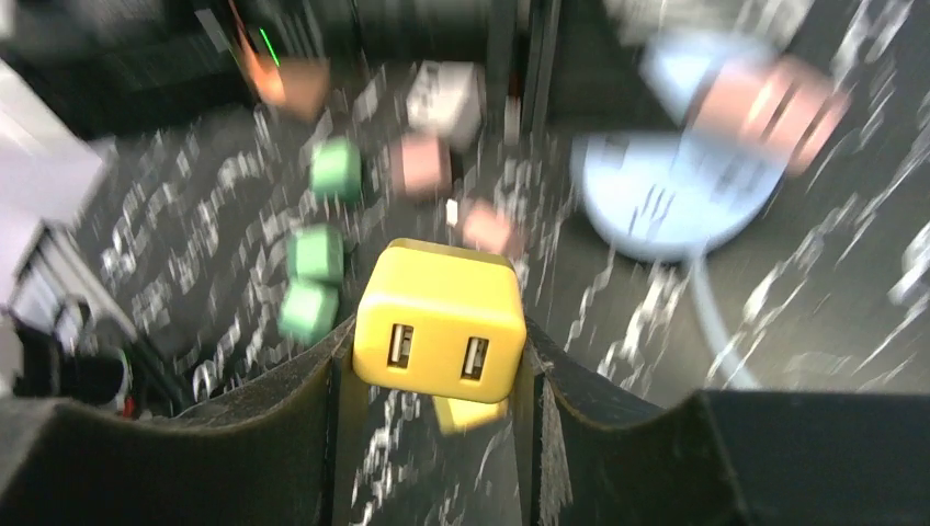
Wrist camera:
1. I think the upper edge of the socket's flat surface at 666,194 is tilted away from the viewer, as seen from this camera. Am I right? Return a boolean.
False
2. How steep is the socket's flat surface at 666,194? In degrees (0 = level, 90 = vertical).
36 degrees.
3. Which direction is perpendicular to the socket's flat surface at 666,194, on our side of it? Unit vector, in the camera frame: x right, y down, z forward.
[-0.07, 0.28, -0.96]
